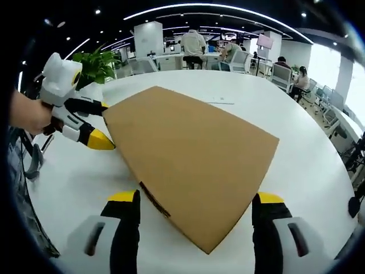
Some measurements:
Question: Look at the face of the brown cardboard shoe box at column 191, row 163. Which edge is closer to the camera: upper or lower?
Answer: Lower

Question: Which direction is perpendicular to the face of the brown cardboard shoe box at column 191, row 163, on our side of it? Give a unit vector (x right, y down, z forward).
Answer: (-0.08, -0.74, -0.67)

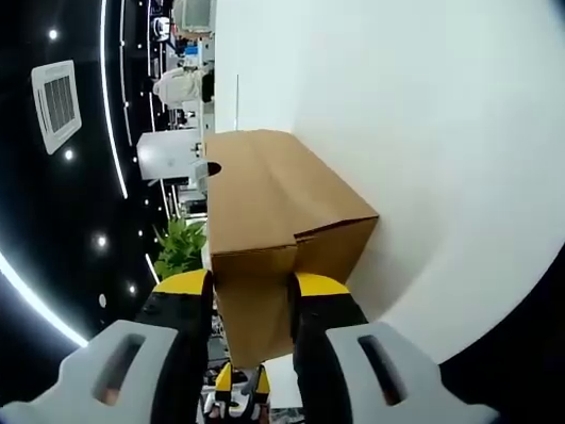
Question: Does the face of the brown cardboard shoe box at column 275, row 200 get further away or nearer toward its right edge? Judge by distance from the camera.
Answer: Further away

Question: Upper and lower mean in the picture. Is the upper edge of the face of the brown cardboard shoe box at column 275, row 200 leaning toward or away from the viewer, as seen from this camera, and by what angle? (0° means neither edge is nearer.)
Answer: Away by 55 degrees

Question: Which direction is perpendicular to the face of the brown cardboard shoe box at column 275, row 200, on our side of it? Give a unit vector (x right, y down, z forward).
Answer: (0.14, -0.79, -0.60)

